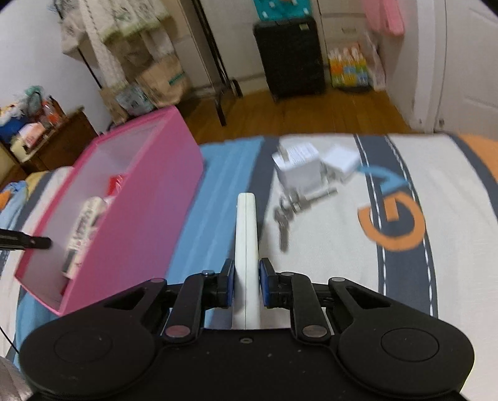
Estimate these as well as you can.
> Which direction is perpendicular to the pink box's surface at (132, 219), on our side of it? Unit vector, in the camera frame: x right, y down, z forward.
[0.94, -0.08, -0.35]
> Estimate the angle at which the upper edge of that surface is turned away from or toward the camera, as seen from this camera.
away from the camera by 3 degrees
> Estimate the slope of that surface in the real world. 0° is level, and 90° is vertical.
86 degrees
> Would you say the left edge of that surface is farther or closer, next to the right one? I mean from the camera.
closer
